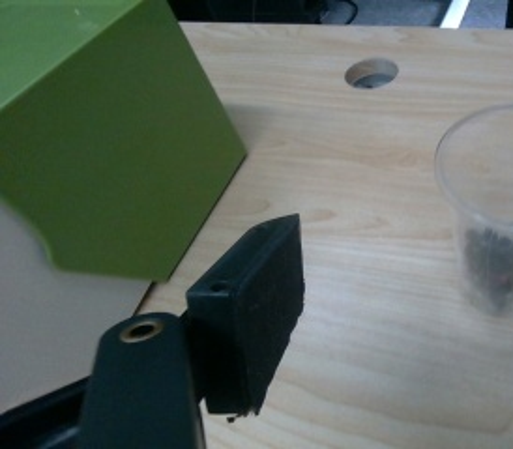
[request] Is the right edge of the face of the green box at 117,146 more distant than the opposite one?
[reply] yes
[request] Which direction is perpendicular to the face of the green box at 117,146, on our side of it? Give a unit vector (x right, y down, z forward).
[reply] x=0.84, y=0.12, z=-0.53
